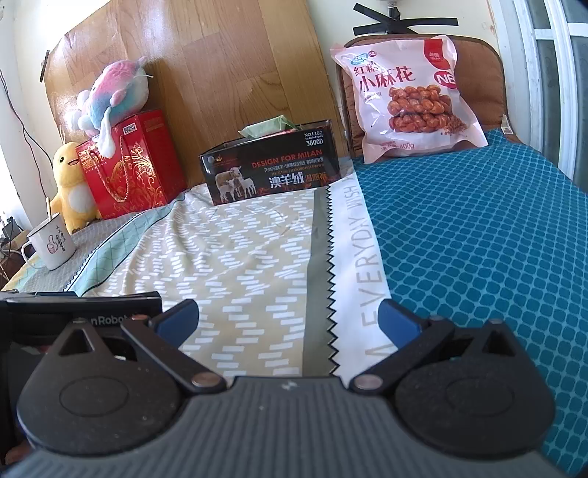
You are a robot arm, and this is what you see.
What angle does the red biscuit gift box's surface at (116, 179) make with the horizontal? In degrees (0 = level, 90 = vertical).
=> 87 degrees
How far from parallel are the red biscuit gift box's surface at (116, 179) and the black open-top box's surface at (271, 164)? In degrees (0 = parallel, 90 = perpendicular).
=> 4 degrees
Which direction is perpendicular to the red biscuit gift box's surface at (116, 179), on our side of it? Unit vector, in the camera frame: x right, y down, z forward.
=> (-0.07, 0.51, -0.86)
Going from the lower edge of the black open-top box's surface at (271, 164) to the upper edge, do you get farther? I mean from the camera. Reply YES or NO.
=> NO
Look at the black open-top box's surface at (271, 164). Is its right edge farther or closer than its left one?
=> closer
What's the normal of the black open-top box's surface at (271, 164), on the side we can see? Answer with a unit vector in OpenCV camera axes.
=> (-0.12, 0.48, -0.87)
